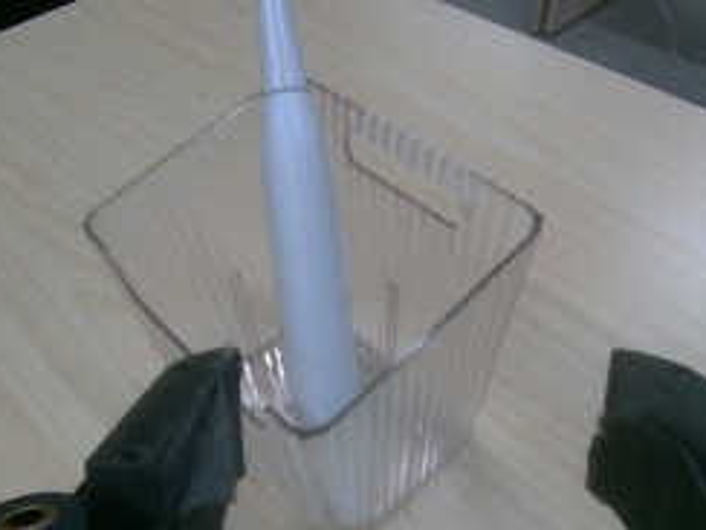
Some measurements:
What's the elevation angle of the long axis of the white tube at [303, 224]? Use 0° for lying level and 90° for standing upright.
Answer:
42 degrees.
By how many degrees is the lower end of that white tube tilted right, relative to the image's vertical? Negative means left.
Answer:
7
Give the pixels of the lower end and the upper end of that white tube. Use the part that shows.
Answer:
[327, 423] and [275, 0]
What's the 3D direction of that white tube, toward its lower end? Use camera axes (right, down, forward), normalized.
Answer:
(0.12, 0.99, -0.03)
